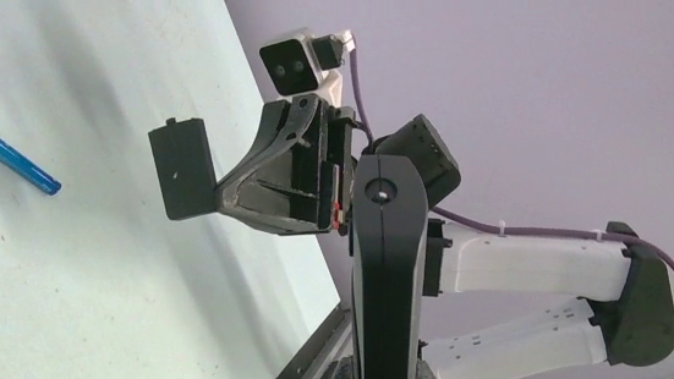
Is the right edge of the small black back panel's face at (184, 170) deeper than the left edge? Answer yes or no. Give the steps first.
Normal (right, down, forward): x=-0.25, y=0.02, z=-0.97
Result: No.
